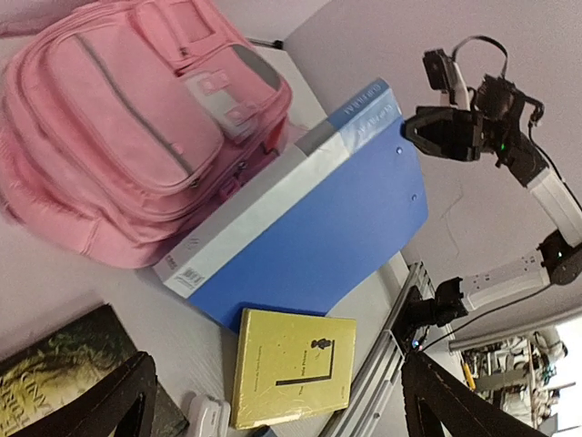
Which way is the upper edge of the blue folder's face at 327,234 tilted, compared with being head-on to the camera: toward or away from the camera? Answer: toward the camera
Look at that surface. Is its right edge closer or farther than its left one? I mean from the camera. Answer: farther
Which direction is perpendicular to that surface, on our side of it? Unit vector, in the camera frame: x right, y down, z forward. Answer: x=0.45, y=0.45, z=-0.77
